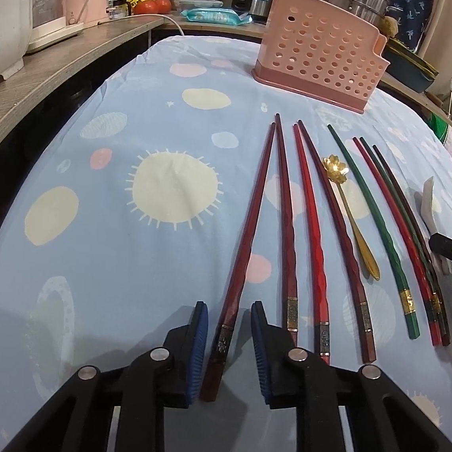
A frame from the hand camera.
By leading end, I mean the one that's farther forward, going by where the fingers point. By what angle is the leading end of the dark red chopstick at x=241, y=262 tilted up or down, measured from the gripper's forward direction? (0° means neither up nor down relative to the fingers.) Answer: Up by 43°
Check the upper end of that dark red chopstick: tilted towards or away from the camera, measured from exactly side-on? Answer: Away
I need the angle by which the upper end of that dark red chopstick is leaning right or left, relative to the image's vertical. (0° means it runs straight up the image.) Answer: Right by 14°
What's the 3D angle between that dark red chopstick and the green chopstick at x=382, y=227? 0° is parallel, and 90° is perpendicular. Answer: 18°
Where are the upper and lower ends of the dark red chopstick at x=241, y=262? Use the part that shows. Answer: x=273, y=122 and x=206, y=401
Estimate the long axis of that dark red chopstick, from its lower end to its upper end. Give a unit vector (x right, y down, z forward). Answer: [0.24, -0.79, 0.57]
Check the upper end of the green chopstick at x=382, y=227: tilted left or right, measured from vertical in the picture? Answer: Left
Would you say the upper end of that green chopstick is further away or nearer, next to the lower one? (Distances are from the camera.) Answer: Further away
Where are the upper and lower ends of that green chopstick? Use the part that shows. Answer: x=328, y=125 and x=415, y=338
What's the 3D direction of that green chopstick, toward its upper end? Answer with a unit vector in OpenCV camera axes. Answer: [-0.08, -0.83, 0.55]
